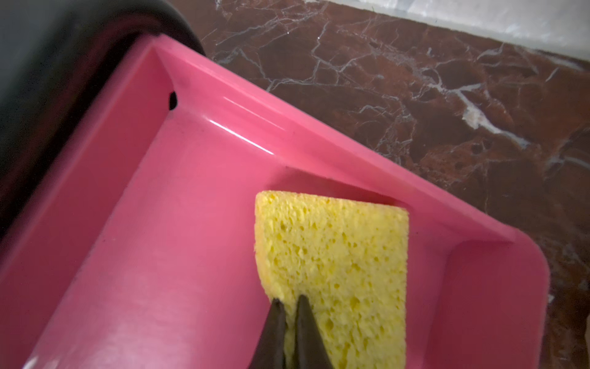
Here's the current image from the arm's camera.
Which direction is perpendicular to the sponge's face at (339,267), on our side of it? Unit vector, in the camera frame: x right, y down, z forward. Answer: [0.26, -0.21, -0.94]
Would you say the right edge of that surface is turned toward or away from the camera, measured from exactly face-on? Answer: Away.
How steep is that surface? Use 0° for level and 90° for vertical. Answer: 21°.
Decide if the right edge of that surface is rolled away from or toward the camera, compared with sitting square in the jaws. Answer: Away.
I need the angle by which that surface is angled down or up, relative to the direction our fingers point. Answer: Up by 39°.
